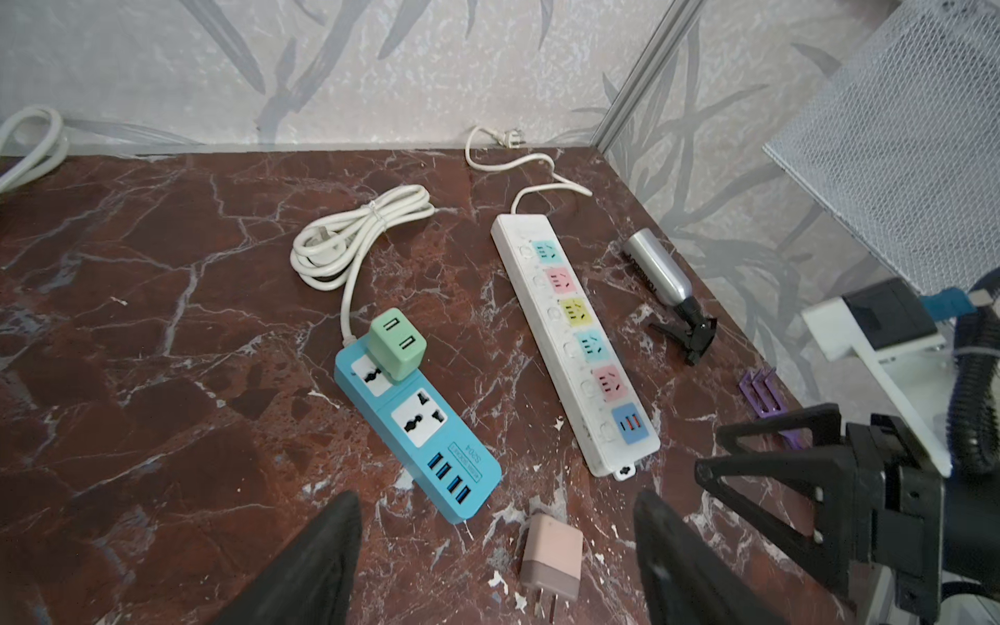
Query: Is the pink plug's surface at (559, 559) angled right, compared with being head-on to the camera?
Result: yes
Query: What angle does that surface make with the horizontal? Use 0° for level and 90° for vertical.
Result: 2°
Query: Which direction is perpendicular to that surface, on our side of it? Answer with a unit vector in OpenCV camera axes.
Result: (0.37, -0.56, -0.75)
